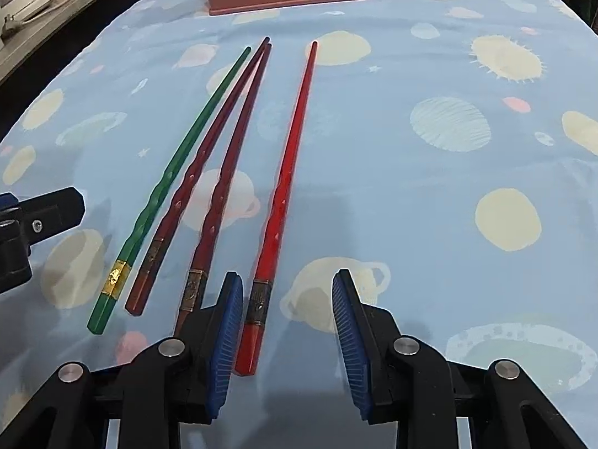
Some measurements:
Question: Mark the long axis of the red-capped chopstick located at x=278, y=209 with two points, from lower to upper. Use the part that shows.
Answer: x=243, y=376 and x=314, y=41

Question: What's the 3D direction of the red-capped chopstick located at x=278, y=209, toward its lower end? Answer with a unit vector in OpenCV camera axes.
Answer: (-0.14, 0.84, -0.52)

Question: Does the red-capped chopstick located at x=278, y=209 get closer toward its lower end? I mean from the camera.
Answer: Yes

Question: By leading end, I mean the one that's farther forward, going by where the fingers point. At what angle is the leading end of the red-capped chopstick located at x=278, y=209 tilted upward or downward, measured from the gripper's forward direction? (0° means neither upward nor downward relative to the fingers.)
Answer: 39 deg up

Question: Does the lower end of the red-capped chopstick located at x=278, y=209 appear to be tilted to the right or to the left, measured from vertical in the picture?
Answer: Left

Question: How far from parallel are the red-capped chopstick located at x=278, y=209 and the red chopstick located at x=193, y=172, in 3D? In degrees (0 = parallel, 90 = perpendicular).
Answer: 4 deg

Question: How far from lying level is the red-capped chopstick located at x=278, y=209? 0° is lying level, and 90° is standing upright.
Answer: 0 deg

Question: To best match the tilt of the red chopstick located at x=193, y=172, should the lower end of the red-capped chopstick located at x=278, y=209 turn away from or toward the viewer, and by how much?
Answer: Turn it 2 deg away from the viewer

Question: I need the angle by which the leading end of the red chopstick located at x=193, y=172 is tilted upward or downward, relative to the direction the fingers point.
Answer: 40 deg up

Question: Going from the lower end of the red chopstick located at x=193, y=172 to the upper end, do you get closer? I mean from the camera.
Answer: No

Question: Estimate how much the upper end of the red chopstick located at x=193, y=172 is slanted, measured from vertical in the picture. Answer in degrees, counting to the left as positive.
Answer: -27

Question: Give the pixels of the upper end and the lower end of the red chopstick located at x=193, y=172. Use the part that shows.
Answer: x=268, y=37 and x=130, y=314

